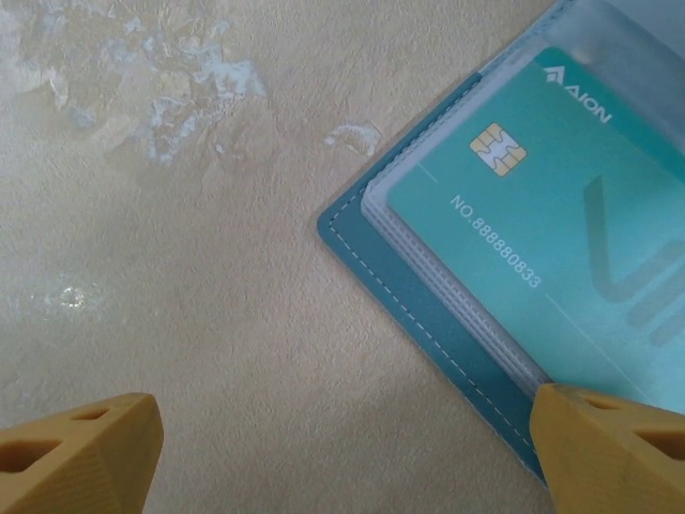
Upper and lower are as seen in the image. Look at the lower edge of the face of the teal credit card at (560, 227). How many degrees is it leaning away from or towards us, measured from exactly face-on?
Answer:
Towards by 6°
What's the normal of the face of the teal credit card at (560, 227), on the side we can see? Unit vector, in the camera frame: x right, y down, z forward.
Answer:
x=-0.20, y=-0.04, z=-0.98
